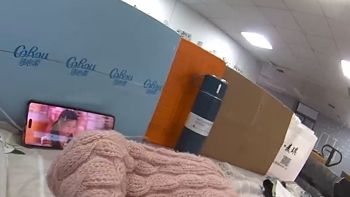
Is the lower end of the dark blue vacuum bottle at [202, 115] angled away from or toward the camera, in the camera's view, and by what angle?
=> away from the camera by 4°
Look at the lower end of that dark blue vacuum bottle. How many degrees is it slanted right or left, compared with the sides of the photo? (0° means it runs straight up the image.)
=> left by 22°
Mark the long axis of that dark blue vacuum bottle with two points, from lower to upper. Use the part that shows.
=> [185, 154] and [217, 76]
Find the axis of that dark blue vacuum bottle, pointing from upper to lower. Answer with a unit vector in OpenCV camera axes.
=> x=-0.36, y=0.93, z=0.04
